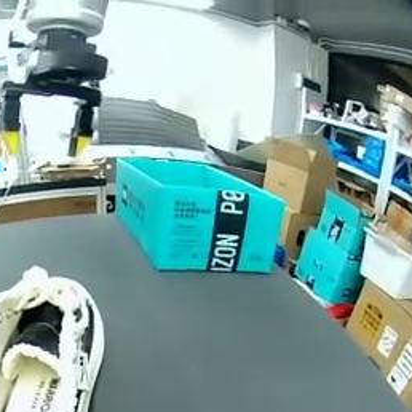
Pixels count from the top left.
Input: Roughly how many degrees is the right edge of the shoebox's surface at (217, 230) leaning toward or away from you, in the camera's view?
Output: away from me by 26 degrees
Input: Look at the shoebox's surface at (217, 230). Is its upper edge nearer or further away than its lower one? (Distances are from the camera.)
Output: nearer
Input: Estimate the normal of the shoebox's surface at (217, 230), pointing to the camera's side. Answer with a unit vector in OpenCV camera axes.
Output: (0.39, 0.27, -0.88)
